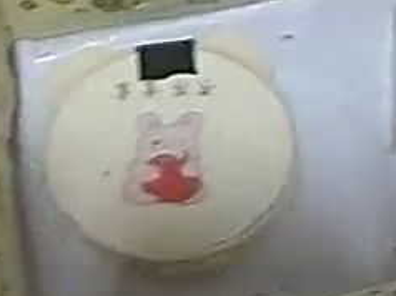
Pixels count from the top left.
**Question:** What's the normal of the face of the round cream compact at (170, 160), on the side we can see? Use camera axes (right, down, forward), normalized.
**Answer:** x=-0.07, y=-0.47, z=-0.88

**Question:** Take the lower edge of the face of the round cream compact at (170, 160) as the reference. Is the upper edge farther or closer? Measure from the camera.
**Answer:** Farther

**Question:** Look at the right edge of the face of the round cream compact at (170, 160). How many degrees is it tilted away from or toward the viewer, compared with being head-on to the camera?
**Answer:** Toward the viewer by 6°

